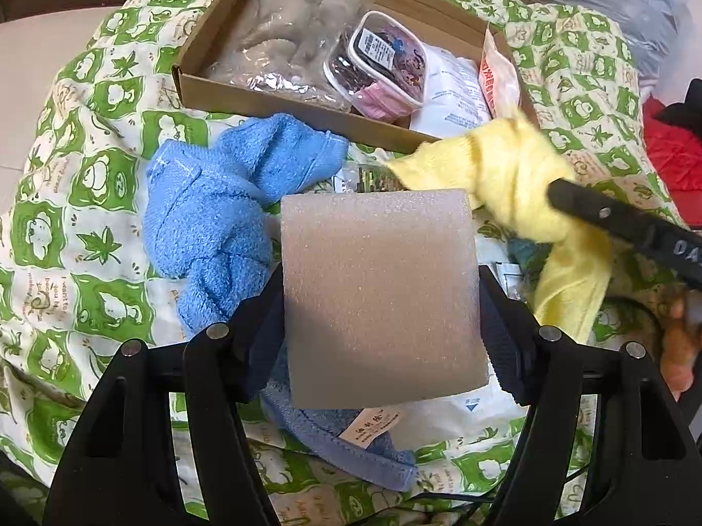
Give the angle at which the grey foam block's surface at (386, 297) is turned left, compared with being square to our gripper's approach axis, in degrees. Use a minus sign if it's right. -7
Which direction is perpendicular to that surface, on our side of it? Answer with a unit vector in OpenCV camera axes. (0.02, -0.05, -1.00)
